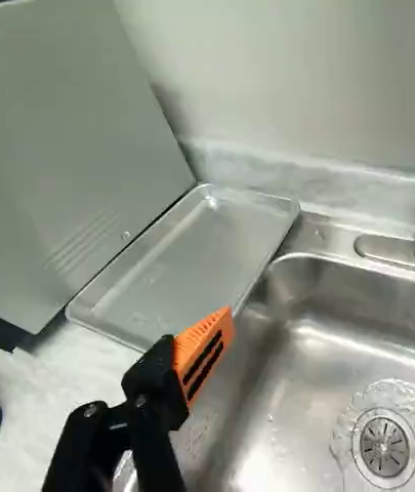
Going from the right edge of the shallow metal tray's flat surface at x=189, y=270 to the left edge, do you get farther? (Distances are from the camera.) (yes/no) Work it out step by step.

Normal (right, down, forward): x=-0.35, y=-0.65, z=-0.67
Result: Yes

